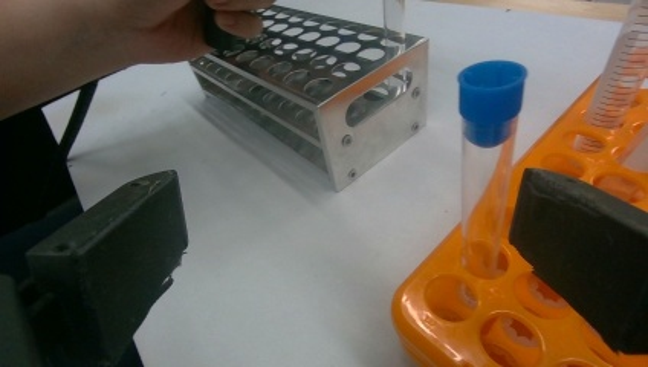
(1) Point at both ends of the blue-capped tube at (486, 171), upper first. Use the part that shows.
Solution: (491, 62) and (479, 276)
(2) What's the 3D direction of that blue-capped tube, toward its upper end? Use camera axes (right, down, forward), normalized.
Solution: [-0.28, -0.69, -0.66]
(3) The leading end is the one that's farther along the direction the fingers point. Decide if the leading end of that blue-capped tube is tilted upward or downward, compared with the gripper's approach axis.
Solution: down
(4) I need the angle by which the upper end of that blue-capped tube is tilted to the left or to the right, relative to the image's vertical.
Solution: right by 3 degrees
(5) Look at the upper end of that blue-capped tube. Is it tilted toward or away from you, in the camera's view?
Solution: toward
